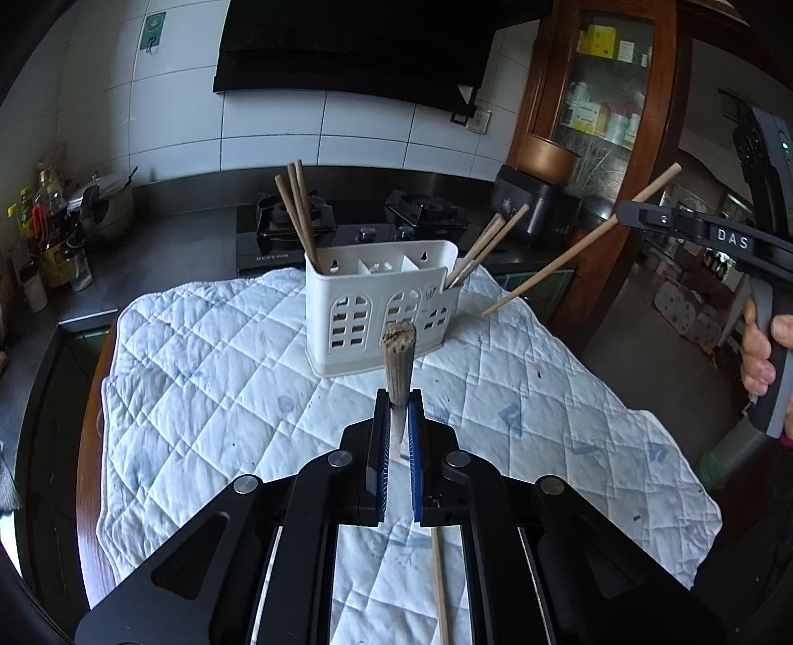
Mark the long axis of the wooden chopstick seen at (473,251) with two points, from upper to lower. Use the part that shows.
(502,216) and (444,286)
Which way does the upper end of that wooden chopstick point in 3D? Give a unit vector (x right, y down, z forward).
x=0.28, y=-0.39, z=-0.88
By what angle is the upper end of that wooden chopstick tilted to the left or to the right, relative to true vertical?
17° to the right.
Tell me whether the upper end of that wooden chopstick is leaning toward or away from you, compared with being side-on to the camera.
Toward me.
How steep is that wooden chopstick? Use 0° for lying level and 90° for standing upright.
62°.
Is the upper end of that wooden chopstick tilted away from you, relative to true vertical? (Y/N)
N
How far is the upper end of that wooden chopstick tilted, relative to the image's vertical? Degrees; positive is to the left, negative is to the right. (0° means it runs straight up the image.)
-40
